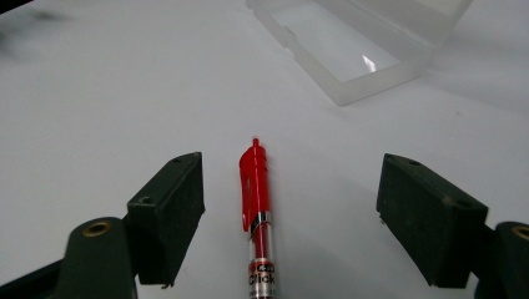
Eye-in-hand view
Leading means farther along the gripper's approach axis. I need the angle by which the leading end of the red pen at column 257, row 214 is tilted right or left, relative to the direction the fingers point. 7° left.
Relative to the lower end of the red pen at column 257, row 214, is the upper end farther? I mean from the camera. Yes.
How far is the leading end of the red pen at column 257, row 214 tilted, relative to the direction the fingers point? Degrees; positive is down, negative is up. -33
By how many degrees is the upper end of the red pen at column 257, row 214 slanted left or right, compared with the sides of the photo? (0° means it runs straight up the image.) 5° left.
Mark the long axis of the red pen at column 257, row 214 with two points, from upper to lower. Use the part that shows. column 250, row 139 and column 265, row 298
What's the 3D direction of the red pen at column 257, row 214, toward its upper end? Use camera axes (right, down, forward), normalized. x=-0.10, y=-0.77, z=0.63
